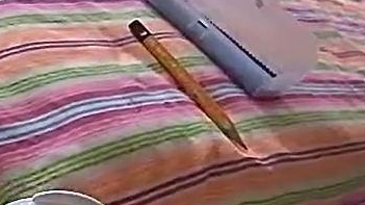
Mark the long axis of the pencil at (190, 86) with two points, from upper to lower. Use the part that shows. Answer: (130, 23) and (248, 152)
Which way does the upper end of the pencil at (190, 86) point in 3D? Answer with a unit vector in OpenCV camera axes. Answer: x=-0.58, y=-0.66, z=0.48
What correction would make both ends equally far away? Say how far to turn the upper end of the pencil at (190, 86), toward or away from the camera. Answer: turn it 30° toward the camera
